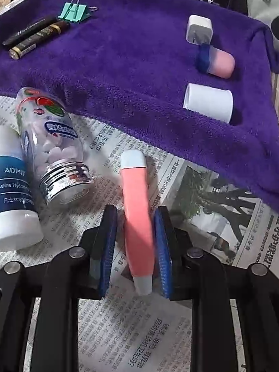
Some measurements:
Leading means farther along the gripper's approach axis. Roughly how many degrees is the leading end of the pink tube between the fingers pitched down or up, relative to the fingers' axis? 50 degrees up
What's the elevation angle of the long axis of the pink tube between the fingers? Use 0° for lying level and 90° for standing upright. 2 degrees
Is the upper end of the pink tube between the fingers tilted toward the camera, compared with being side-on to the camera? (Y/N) N
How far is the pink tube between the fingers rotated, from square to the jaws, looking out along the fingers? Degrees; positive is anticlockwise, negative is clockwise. 5
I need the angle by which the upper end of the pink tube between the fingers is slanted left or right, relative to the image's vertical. 4 degrees left
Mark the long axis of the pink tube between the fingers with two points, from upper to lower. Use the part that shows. [133, 149] and [143, 295]
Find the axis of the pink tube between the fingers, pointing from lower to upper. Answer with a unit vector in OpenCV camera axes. (-0.07, -0.95, 0.31)
